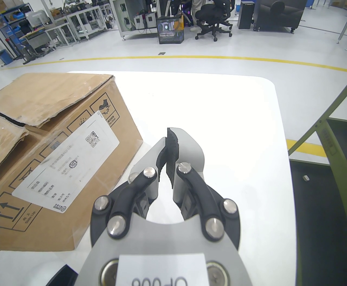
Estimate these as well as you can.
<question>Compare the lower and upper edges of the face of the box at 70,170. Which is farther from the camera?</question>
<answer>the lower edge</answer>
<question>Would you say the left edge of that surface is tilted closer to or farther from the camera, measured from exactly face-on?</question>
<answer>closer to the camera</answer>
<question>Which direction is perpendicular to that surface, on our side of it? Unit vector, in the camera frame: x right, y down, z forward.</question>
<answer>[0.92, 0.25, -0.32]</answer>
